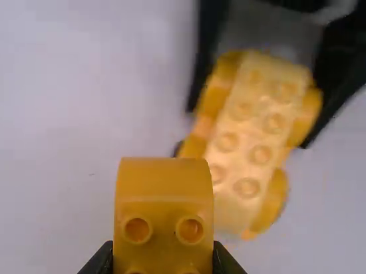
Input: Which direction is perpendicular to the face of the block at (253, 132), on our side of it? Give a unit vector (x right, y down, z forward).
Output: x=-0.01, y=-0.23, z=-0.97
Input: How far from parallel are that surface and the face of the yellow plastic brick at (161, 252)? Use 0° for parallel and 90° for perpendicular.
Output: 4°.
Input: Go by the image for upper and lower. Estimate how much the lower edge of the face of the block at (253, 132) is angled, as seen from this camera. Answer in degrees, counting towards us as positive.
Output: 15
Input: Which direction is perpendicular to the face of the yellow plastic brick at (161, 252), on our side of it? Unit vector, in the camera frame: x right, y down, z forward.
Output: x=0.06, y=-0.22, z=-0.97
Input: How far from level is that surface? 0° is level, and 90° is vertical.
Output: 3°.
